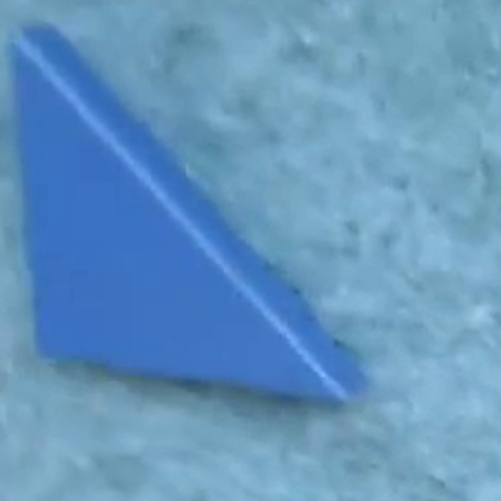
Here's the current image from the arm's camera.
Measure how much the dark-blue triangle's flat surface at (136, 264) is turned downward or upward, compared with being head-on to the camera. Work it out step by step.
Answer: Normal (right, down, forward): (-0.50, 0.20, -0.84)
Result: downward by 15°
